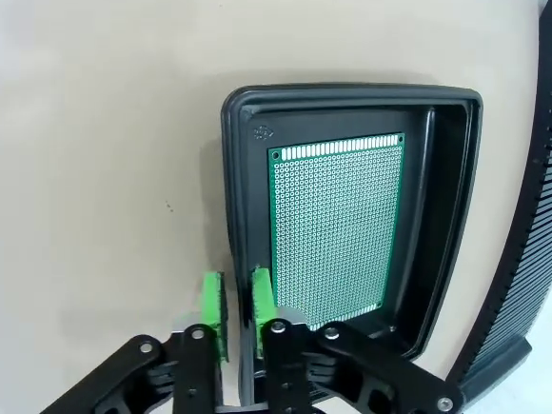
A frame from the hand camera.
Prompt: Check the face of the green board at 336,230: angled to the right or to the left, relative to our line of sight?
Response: Right.

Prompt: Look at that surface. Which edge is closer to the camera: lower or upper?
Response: Upper.

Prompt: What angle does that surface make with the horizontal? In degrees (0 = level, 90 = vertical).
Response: 1°.

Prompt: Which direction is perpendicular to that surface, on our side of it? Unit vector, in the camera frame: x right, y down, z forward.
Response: (0.40, 0.38, -0.84)

